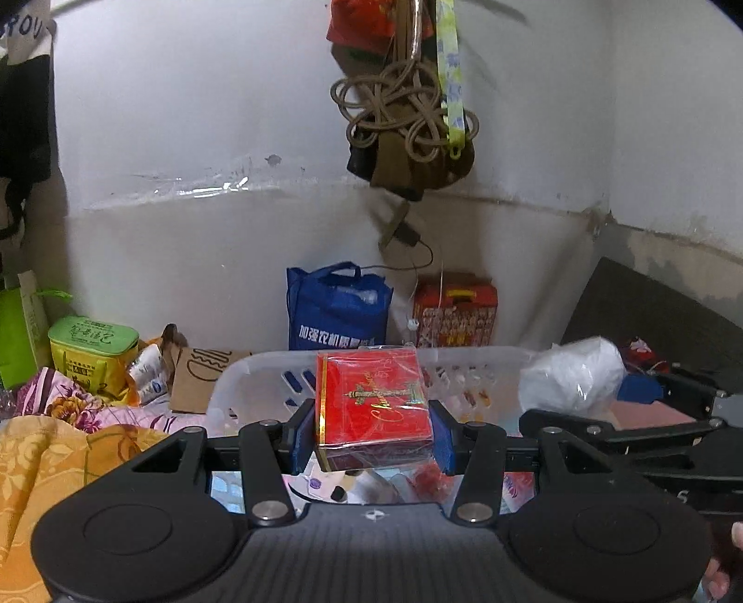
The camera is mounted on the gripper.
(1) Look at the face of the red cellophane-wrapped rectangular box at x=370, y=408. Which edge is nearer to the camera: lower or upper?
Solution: Lower
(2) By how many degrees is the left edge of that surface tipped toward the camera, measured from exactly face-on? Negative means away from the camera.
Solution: 0
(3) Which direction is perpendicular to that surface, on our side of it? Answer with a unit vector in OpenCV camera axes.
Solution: [0.00, -0.79, -0.62]
